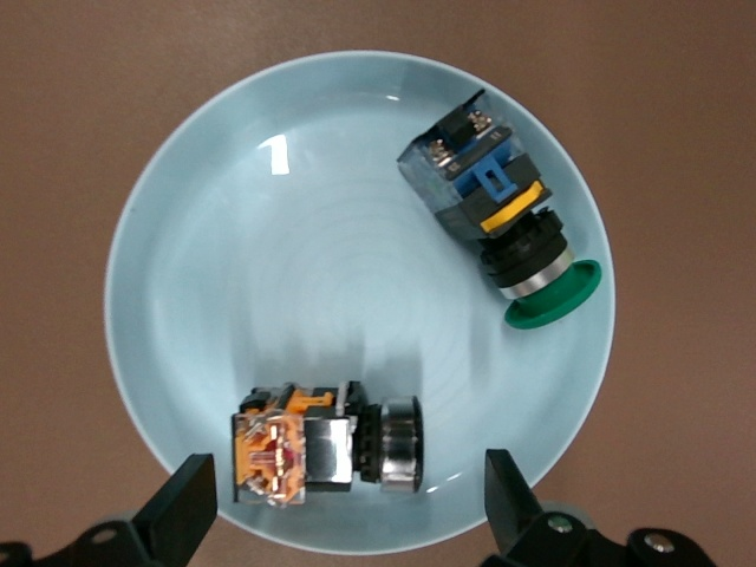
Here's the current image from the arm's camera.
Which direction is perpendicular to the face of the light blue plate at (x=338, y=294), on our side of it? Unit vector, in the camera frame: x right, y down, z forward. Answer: [0.08, 0.09, -0.99]
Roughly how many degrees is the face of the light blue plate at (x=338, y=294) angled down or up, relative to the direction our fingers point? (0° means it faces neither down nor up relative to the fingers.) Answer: 1 deg down.
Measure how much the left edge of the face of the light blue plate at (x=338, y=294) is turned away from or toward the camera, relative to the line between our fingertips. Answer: 5 deg toward.
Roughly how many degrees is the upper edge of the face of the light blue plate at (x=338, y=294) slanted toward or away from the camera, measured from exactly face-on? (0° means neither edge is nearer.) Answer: 6 deg toward.
